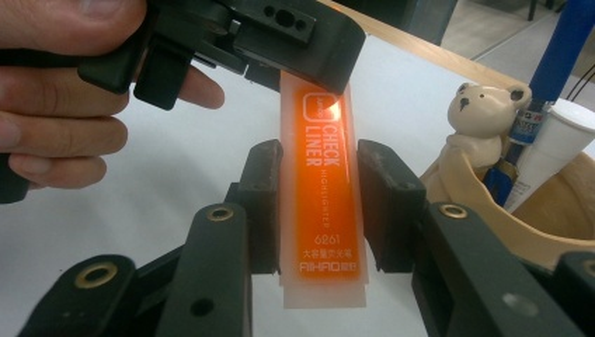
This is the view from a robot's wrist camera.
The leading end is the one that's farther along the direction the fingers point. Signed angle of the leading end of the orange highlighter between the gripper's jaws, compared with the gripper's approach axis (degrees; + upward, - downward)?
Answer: 58
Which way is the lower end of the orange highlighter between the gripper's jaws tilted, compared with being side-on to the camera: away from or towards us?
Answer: Towards.
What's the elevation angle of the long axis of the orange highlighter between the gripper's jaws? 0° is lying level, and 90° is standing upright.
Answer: 29°.
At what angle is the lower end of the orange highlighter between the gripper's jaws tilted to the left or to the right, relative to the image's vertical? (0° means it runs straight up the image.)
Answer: Right by 2°.
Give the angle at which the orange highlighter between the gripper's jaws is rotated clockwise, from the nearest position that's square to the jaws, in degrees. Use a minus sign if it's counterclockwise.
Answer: -2
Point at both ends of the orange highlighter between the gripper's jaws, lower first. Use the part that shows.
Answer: 323,308 and 313,70
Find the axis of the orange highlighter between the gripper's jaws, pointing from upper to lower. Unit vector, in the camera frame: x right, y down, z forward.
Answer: (0.03, 0.97, -0.25)
